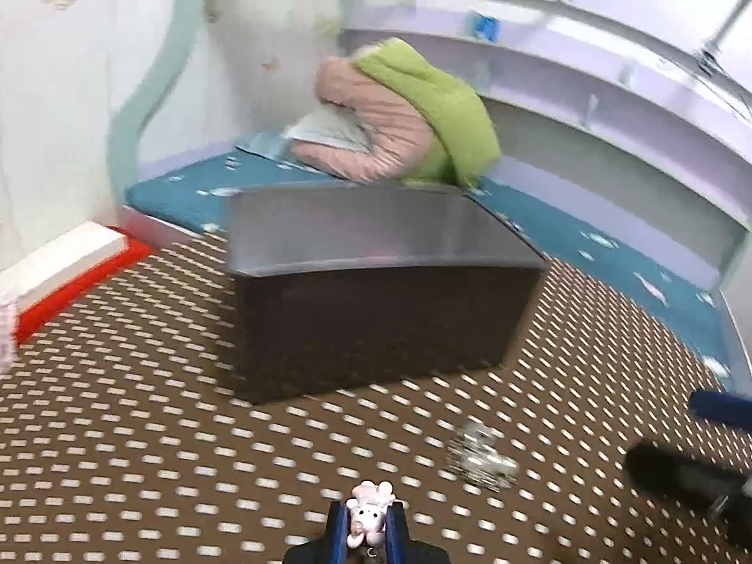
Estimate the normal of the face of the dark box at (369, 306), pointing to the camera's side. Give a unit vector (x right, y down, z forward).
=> (0.32, 0.53, -0.78)
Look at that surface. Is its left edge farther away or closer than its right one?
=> Closer.
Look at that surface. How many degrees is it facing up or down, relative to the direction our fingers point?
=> 38 deg down.
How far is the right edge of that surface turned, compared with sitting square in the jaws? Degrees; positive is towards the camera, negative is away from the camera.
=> -17
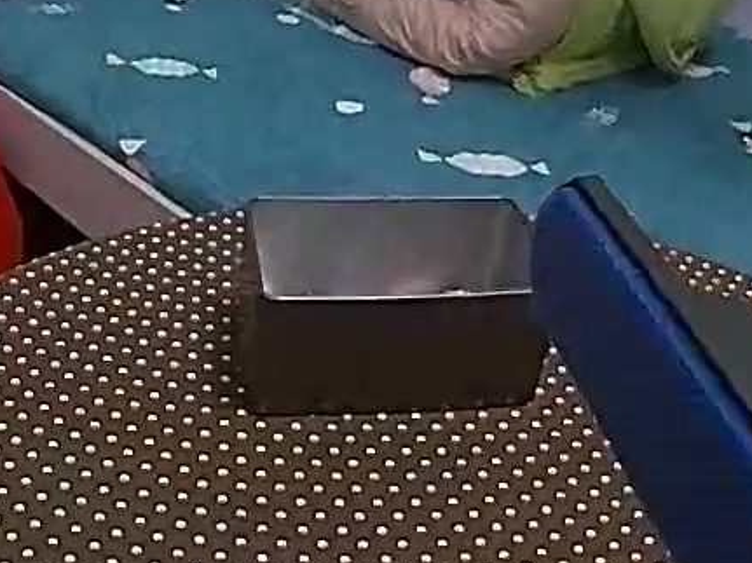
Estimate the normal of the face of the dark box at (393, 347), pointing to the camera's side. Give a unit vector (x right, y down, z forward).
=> (0.19, 0.54, -0.82)
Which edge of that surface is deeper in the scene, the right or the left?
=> The right edge.
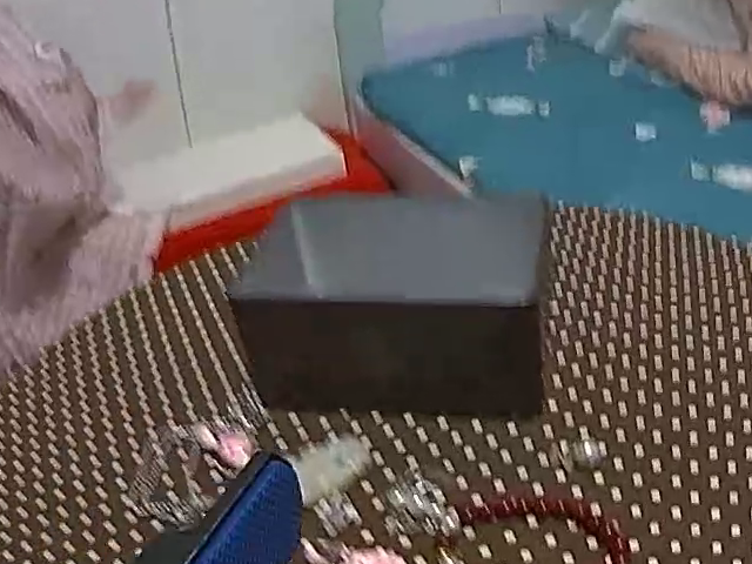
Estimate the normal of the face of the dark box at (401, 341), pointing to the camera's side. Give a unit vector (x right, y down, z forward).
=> (-0.25, 0.56, -0.79)
